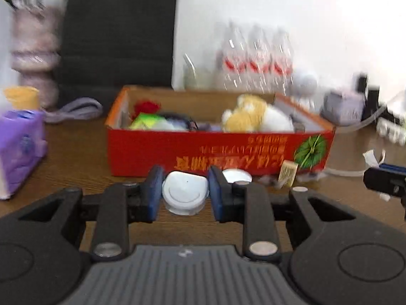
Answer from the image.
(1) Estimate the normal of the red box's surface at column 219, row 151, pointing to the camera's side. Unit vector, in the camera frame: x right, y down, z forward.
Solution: x=0.16, y=0.48, z=-0.86
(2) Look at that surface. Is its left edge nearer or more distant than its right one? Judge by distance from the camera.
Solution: Nearer
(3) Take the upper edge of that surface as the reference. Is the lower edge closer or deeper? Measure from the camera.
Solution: Deeper
